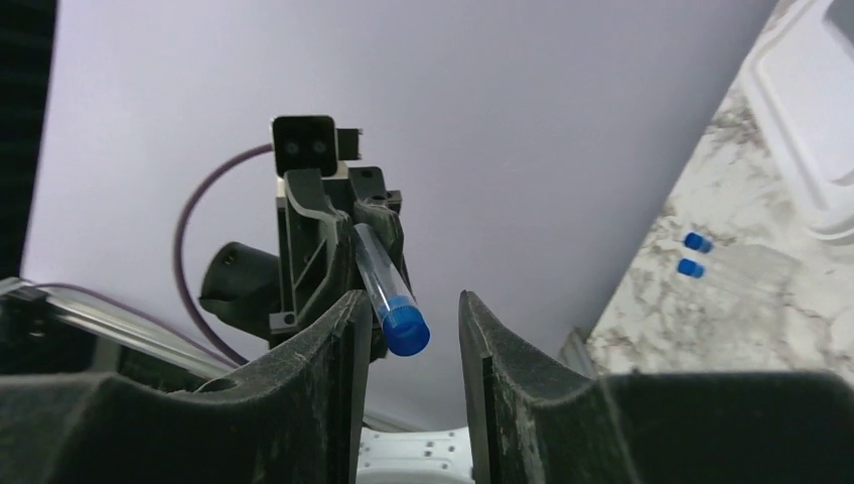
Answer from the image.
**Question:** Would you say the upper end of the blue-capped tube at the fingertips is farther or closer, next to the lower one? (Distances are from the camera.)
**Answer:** Farther.

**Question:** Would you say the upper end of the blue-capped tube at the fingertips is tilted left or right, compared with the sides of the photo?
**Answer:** Left.

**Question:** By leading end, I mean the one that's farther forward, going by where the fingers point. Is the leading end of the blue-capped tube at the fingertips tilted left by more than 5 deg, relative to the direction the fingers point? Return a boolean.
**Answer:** True

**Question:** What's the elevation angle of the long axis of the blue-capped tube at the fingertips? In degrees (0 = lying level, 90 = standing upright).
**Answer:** 25 deg.

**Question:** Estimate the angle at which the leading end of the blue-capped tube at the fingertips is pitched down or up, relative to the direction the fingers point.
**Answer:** 25 deg down.

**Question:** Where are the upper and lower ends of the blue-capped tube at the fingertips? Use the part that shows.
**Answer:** (354, 225) and (416, 352)

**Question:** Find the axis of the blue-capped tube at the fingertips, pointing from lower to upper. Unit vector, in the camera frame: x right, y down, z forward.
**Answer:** [-0.32, -0.39, 0.86]

